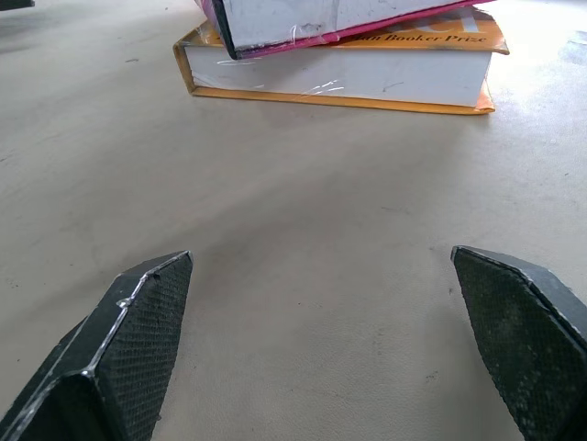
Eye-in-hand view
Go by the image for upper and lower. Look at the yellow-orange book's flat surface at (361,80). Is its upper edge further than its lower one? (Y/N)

N

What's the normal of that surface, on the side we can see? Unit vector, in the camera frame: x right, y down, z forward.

(-0.23, 0.67, -0.70)

